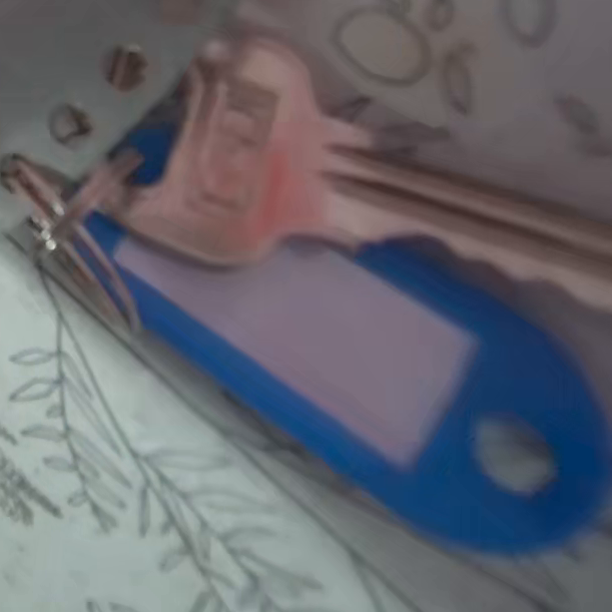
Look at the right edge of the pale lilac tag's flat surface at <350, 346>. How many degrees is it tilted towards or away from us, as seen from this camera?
Towards by 6 degrees
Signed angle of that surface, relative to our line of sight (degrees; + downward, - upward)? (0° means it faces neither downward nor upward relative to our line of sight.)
24
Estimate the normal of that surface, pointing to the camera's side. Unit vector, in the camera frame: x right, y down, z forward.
(-0.12, 0.37, -0.92)
